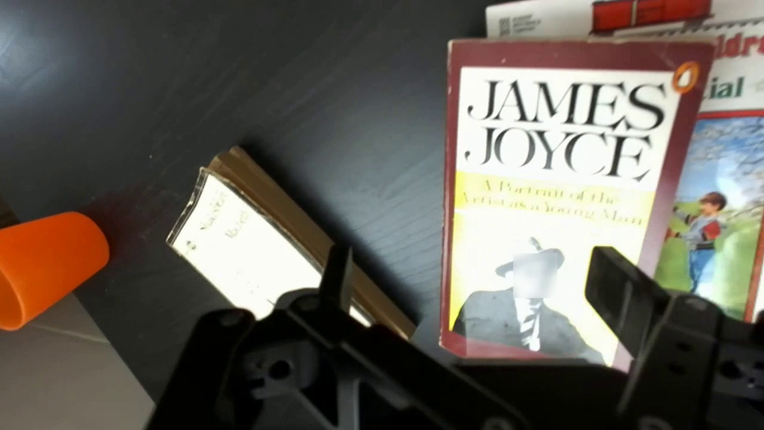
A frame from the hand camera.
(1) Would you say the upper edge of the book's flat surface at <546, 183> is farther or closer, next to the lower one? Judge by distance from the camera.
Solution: closer
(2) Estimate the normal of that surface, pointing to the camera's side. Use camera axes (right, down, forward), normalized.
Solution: (-0.41, 0.39, -0.83)
